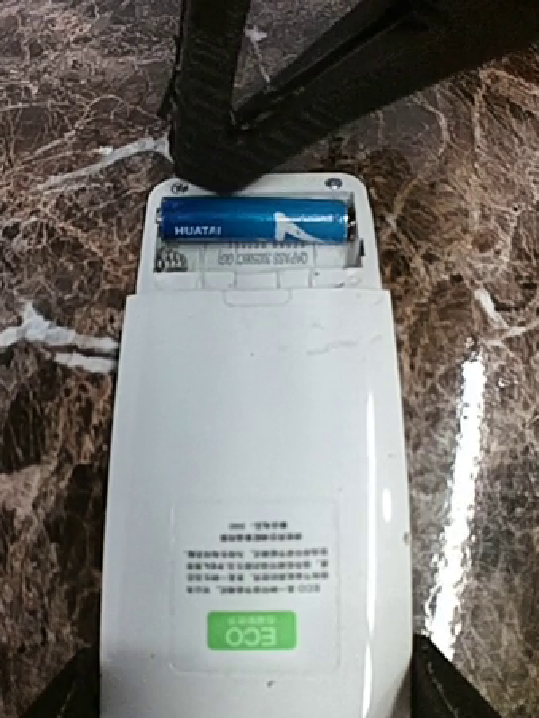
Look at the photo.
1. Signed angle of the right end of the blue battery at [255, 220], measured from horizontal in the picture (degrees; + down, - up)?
0
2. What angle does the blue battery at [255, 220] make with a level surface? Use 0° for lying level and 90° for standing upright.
1°.
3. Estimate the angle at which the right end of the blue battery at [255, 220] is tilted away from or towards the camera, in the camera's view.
4° towards the camera.
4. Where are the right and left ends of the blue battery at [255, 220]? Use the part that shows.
[350, 222] and [159, 221]
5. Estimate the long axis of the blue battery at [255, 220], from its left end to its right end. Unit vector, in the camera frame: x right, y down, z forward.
x=1.00, y=0.03, z=-0.04
